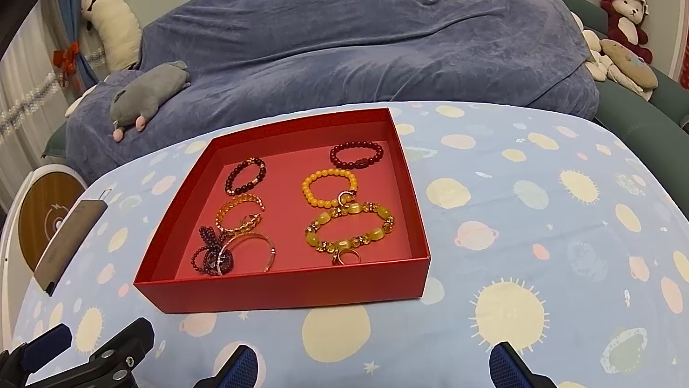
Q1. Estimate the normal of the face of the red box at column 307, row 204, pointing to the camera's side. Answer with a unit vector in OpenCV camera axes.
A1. x=-0.14, y=-0.76, z=-0.63

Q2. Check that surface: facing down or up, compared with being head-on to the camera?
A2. up

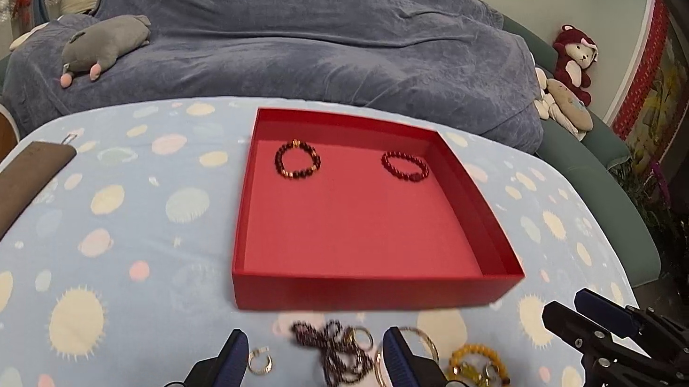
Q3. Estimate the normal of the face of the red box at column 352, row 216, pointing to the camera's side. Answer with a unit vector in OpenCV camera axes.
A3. x=0.22, y=-0.74, z=-0.64

